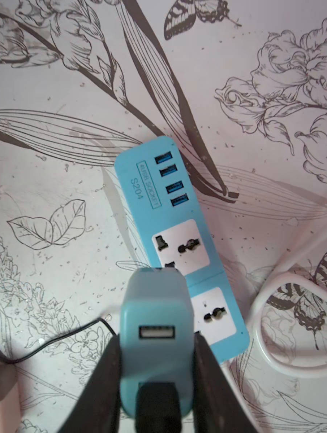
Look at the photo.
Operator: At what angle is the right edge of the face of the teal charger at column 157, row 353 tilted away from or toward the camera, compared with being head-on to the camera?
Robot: away by 2 deg
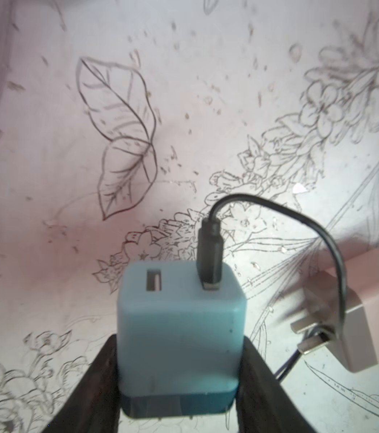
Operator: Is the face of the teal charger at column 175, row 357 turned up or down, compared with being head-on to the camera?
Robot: down
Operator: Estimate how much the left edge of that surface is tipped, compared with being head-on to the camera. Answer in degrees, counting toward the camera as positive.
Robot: 4
